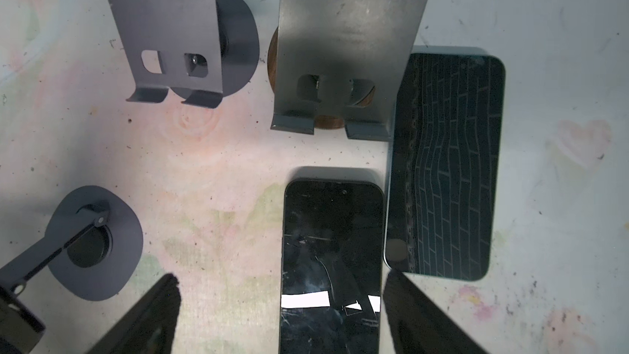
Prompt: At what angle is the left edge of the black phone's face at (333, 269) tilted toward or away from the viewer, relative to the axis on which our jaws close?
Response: 6 deg away.

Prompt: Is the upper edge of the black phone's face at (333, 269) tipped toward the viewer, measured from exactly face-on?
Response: Yes.

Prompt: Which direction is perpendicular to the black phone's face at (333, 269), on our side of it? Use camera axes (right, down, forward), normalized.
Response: [0.05, 0.13, -0.99]

